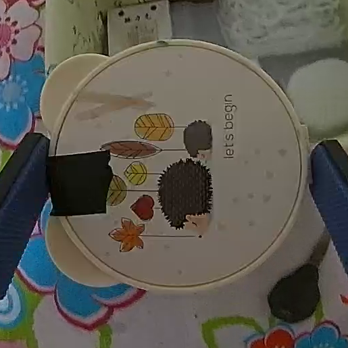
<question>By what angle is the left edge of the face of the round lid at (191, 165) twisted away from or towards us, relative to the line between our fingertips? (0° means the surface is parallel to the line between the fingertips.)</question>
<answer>1 degree away</answer>
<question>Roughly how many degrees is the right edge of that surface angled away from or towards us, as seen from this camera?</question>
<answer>2 degrees away</answer>
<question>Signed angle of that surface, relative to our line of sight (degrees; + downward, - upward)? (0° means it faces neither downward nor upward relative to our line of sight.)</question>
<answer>0</answer>
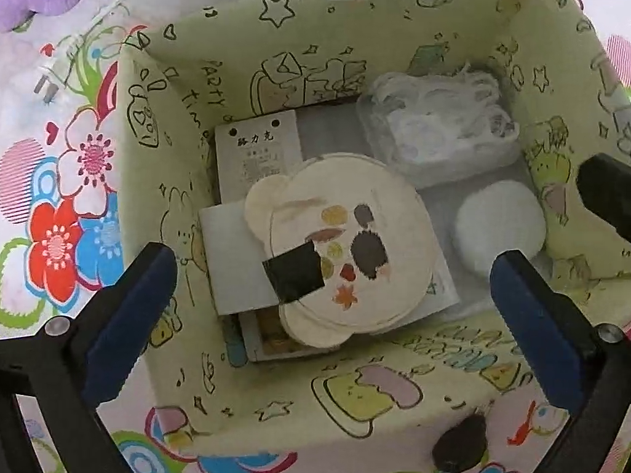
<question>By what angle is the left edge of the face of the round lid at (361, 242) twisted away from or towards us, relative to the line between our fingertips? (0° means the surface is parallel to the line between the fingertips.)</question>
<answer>19 degrees towards</answer>
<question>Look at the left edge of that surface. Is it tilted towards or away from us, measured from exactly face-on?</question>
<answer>towards</answer>
